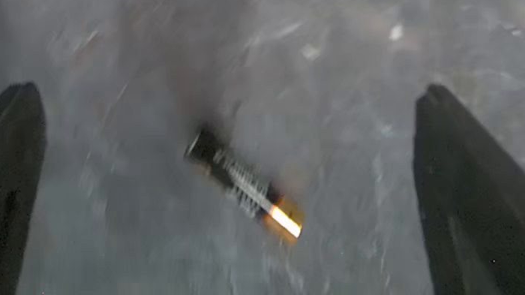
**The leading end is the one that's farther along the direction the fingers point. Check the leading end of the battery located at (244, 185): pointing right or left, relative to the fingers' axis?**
Left.

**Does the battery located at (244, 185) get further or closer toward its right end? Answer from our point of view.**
Further.

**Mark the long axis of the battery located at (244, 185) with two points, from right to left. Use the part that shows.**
(300, 234) and (192, 140)

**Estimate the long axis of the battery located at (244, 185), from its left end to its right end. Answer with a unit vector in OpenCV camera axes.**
(0.77, 0.53, 0.34)

